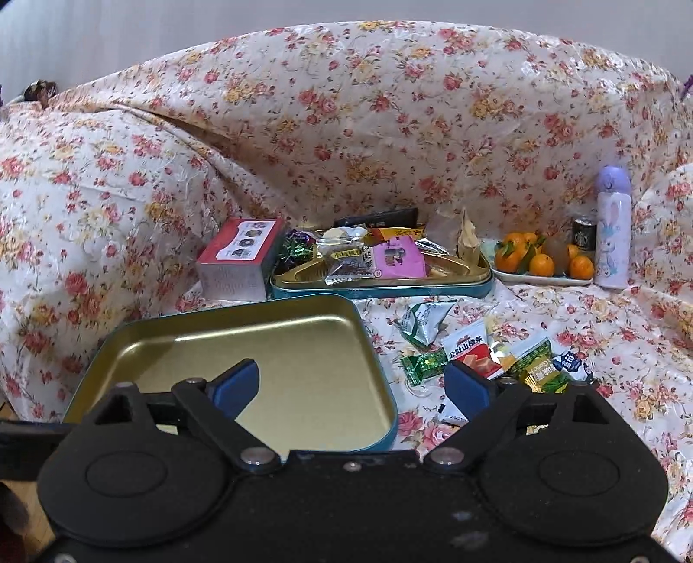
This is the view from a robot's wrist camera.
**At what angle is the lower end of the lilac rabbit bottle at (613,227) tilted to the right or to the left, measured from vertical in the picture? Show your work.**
Ends: lower (610,288); upper (609,166)
Result: 0 degrees

